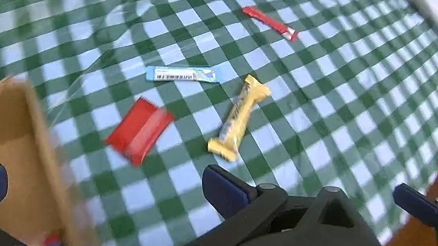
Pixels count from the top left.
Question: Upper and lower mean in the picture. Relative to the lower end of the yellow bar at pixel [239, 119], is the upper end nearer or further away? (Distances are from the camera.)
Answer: Further away.

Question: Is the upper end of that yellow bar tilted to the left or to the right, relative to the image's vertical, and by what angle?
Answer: To the right by 27°.

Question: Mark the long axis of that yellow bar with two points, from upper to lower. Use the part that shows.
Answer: [259, 79] and [218, 157]

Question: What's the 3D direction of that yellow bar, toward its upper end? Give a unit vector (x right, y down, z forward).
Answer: x=0.46, y=-0.81, z=0.38

